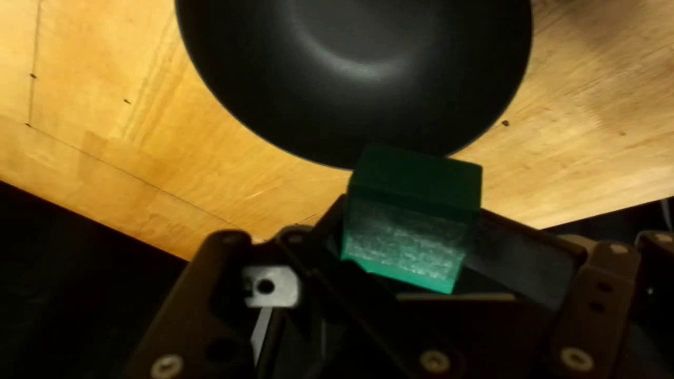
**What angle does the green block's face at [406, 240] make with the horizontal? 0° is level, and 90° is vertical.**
21 degrees

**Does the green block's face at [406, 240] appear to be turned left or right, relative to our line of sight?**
left

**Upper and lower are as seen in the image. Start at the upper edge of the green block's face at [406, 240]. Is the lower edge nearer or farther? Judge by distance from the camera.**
farther

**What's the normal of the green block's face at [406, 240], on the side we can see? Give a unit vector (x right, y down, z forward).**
[-0.29, 0.52, -0.81]

